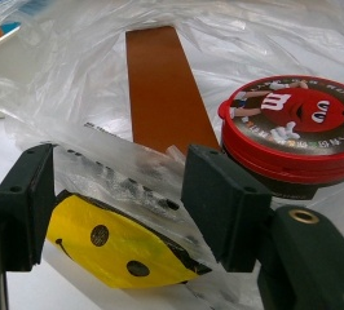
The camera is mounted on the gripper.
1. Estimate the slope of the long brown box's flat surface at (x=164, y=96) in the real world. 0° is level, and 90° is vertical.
1°
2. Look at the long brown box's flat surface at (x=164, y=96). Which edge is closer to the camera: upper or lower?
Lower
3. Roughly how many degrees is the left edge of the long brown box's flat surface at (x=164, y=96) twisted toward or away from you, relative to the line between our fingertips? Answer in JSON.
{"direction": "away", "degrees": 13}
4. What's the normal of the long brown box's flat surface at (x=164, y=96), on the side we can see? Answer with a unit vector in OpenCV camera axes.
(-0.02, -0.67, -0.75)
